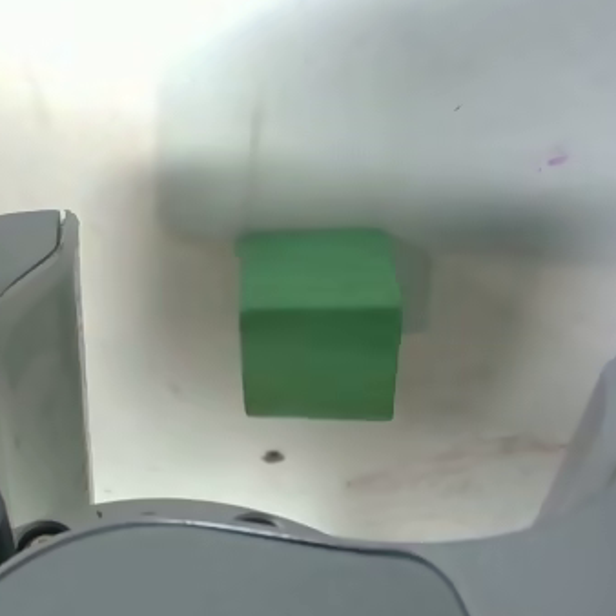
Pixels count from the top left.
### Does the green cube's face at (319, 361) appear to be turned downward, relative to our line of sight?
yes

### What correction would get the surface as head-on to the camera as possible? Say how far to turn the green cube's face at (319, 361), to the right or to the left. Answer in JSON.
{"turn": "left", "degrees": 1}

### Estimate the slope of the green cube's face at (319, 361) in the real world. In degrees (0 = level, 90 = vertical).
6 deg

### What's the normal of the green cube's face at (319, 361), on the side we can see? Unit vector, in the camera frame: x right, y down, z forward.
x=0.02, y=0.51, z=-0.86

